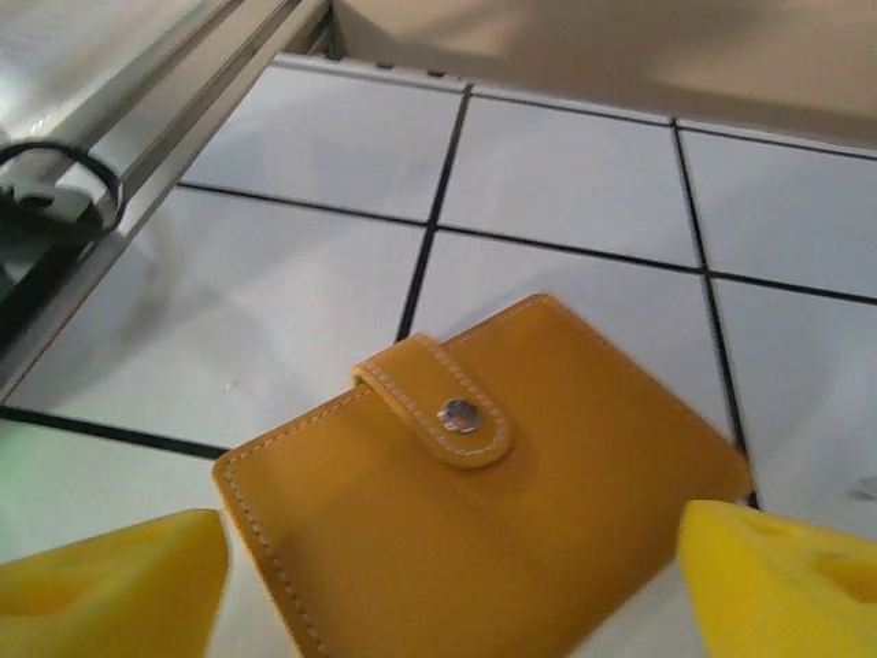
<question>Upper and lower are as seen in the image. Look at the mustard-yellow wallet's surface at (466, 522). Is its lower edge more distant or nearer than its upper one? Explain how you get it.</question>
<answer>Normal (right, down, forward): (0.10, -0.62, -0.78)
Result: nearer</answer>
